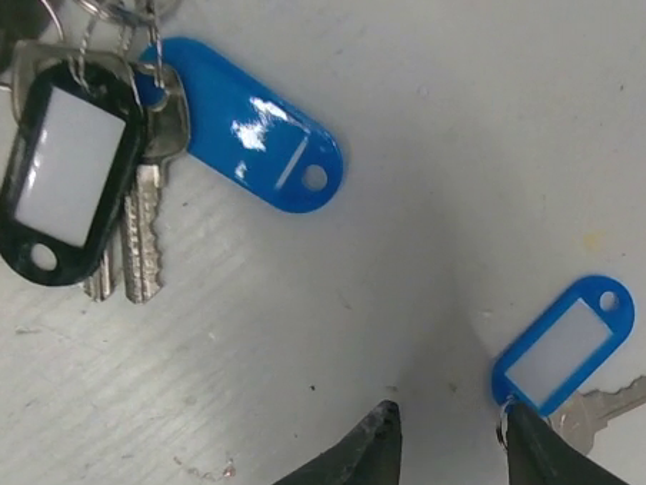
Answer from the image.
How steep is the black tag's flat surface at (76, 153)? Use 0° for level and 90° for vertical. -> 7°
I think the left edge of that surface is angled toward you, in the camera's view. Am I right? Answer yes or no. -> no
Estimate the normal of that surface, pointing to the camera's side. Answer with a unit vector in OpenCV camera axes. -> x=-0.10, y=0.09, z=-0.99
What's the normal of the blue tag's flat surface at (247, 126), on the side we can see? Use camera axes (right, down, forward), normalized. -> x=0.01, y=0.05, z=-1.00
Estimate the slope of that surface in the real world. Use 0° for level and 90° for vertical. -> 0°
